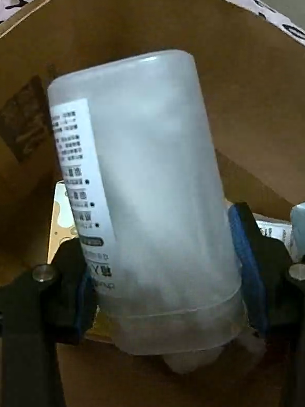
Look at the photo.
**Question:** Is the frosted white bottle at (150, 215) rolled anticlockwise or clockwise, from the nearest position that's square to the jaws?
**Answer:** Anticlockwise

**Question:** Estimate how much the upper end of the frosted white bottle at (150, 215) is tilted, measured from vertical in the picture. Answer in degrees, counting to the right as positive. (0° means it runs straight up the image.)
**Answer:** -13

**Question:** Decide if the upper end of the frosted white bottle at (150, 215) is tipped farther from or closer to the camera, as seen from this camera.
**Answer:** Closer to the camera

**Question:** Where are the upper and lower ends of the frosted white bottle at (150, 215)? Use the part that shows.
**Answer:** (118, 59) and (188, 368)

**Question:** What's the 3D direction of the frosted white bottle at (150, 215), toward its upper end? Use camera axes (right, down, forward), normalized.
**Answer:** (-0.20, -0.94, -0.27)

